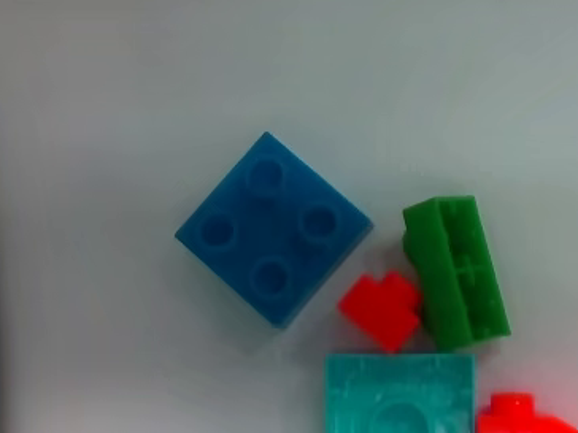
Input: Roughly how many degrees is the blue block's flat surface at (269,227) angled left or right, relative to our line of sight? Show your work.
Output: Normal (right, down, forward): x=-0.17, y=-0.12, z=-0.98
Result: 11 degrees left
